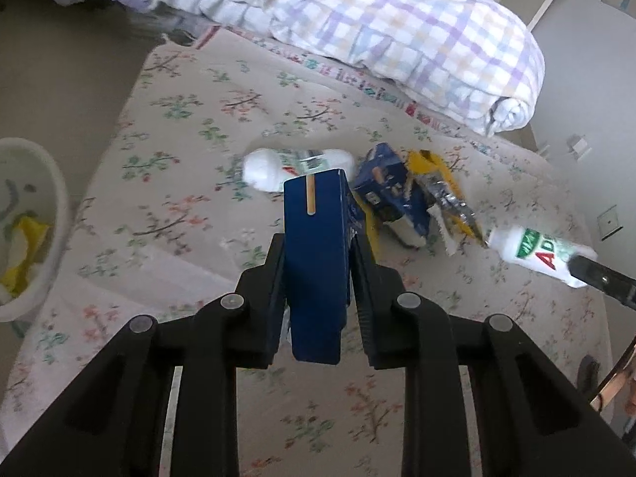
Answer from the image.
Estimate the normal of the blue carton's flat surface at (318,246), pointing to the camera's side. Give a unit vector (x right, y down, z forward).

(-0.16, -0.10, -0.98)

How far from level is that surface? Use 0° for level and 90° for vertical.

34 degrees

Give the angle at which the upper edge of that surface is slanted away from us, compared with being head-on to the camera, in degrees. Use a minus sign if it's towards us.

5

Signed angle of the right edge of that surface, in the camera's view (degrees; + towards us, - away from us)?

9

